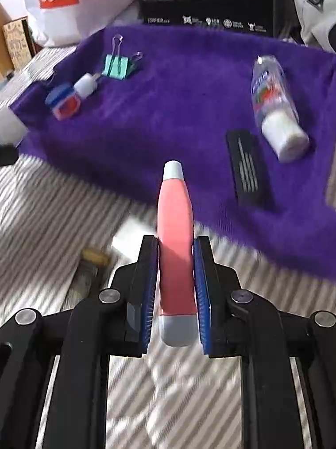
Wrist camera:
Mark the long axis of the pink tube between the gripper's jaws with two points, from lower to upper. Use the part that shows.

(178, 346) and (174, 160)

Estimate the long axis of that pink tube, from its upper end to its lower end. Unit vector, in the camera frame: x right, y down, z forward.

[0.01, 0.96, -0.30]

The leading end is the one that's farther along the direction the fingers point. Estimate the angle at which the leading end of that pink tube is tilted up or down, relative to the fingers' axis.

48 degrees up

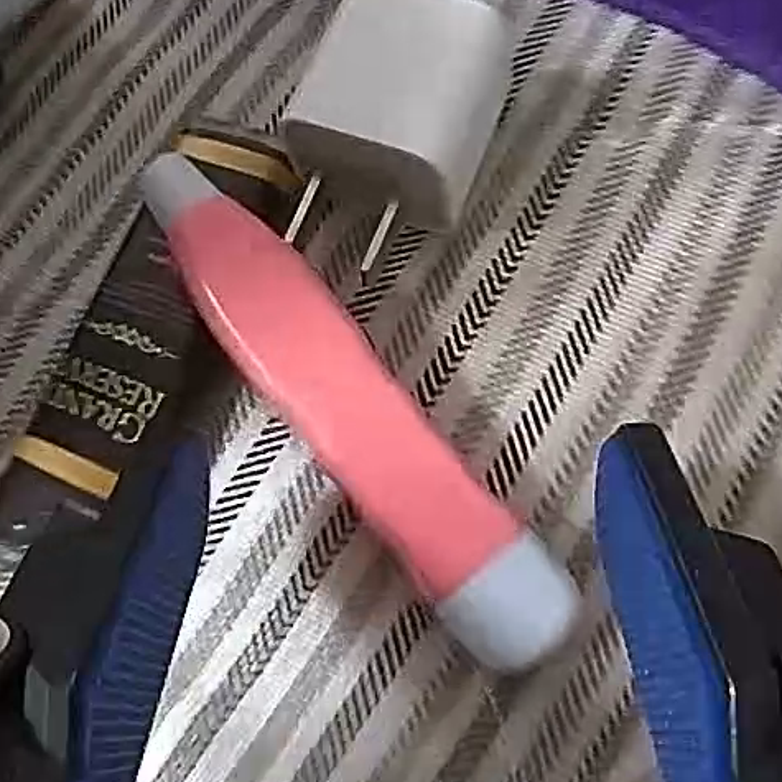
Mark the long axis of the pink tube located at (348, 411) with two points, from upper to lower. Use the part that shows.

(157, 159) and (548, 655)

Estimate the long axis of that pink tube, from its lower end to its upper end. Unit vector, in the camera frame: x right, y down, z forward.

[-0.61, -0.76, 0.20]

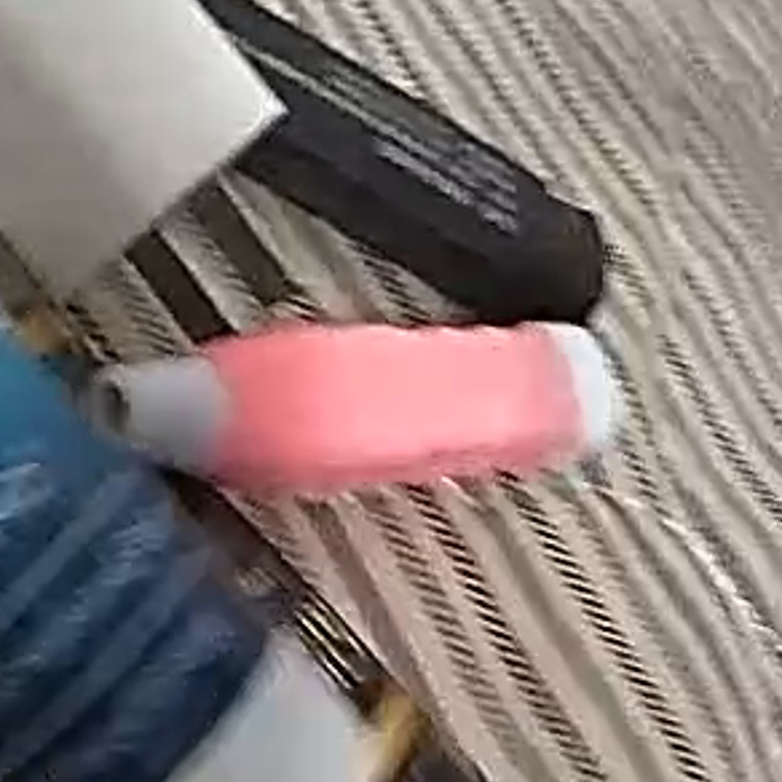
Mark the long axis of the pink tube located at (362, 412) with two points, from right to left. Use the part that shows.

(619, 398) and (101, 417)

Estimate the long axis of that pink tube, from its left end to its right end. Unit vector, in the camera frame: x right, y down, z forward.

[0.64, 0.00, 0.77]

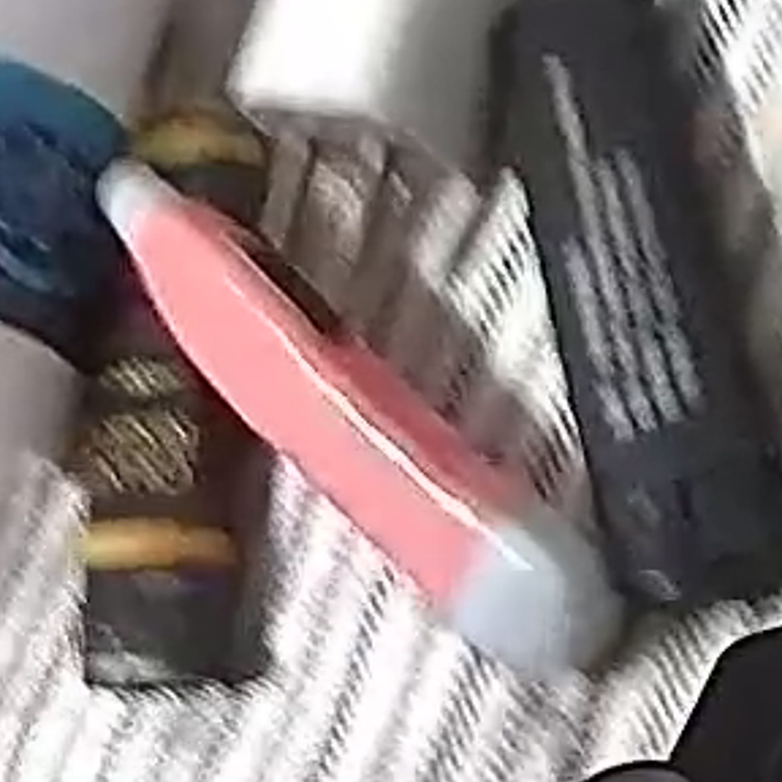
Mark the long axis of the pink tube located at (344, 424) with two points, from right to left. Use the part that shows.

(602, 654) and (103, 177)

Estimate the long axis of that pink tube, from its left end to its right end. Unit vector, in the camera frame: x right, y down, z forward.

[0.65, 0.57, -0.51]

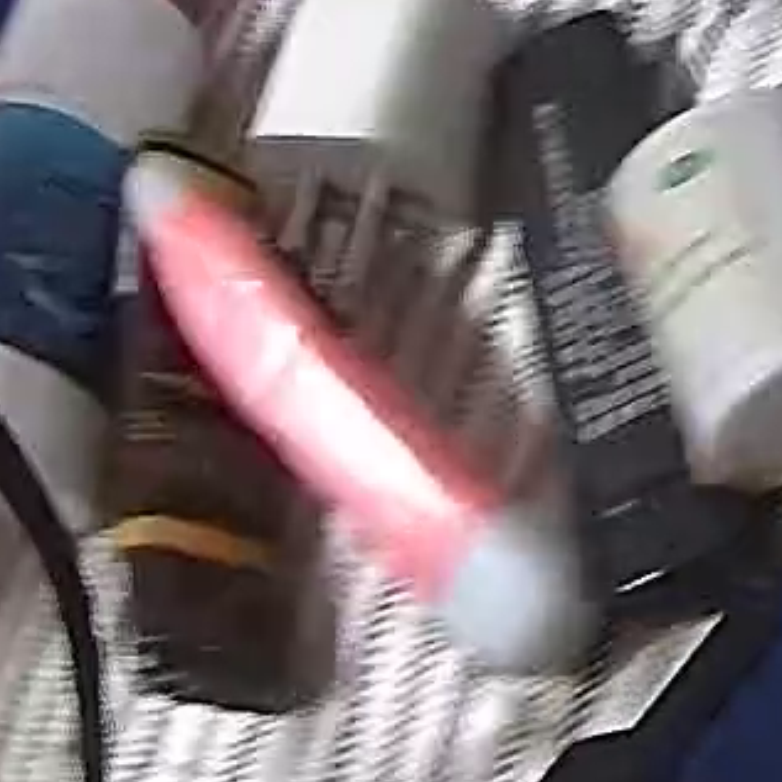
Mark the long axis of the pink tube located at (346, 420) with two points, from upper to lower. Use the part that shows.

(148, 154) and (570, 665)

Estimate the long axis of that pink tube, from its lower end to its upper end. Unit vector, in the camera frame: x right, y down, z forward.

[-0.58, -0.60, 0.55]

